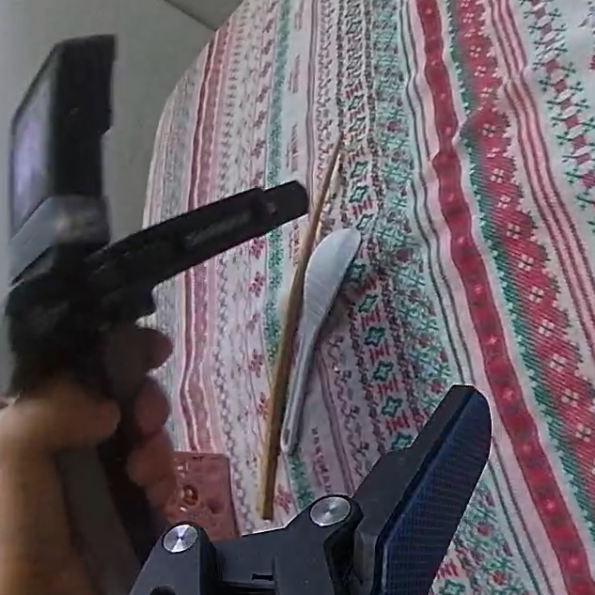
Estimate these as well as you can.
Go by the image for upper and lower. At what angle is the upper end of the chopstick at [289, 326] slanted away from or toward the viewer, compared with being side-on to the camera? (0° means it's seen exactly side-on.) toward by 3 degrees
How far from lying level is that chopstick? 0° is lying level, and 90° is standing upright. 2 degrees
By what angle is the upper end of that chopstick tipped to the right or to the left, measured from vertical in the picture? right by 11 degrees
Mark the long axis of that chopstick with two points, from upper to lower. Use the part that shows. [339, 137] and [265, 520]
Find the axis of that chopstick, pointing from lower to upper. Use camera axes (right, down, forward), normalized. (0.24, -0.97, 0.00)
